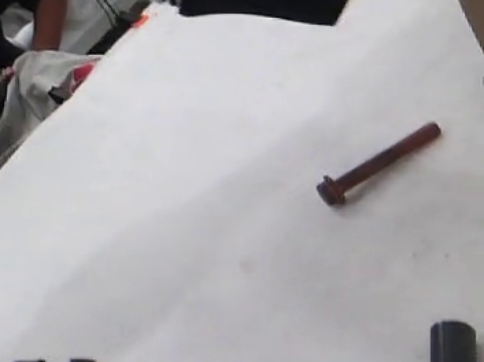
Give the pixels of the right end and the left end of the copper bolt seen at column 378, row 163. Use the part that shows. column 439, row 127 and column 321, row 197
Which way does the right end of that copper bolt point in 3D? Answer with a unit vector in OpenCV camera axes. x=0.84, y=-0.53, z=0.06
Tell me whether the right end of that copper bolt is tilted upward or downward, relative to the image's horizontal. up
